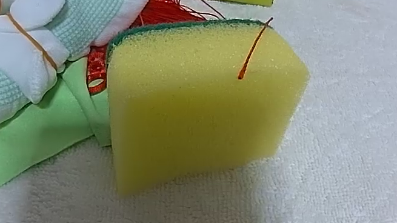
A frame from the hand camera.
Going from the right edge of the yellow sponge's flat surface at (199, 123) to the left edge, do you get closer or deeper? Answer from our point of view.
Closer
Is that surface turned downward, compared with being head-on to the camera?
Yes
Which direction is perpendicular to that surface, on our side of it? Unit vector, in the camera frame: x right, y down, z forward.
[0.27, 0.71, -0.64]
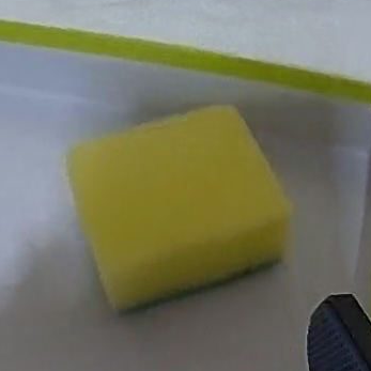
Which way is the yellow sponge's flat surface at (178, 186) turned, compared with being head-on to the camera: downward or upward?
Upward
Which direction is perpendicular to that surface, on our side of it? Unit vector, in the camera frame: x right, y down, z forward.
[-0.02, -0.54, -0.84]
